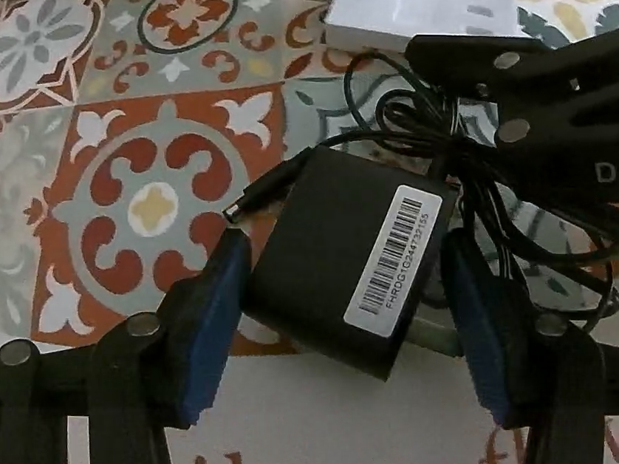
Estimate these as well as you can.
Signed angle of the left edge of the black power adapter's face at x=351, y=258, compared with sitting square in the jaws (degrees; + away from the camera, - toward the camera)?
8
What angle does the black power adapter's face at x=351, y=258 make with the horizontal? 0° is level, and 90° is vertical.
7 deg
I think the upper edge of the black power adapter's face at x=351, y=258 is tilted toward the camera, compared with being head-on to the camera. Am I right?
Nope
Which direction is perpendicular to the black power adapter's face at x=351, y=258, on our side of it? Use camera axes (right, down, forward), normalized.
[-0.19, -0.33, -0.92]
